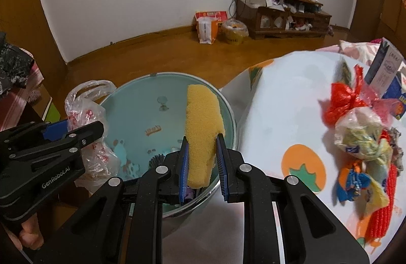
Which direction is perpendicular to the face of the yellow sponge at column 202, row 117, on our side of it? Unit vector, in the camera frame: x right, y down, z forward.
(0.06, -0.31, -0.95)
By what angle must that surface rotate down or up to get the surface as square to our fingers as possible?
Turn it down by 44°.
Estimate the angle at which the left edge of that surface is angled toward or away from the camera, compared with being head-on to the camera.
Toward the camera by 3°.
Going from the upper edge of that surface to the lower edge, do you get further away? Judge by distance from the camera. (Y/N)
N
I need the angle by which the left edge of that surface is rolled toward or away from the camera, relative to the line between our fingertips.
Toward the camera by 2°.
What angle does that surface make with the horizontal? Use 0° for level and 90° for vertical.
14°.
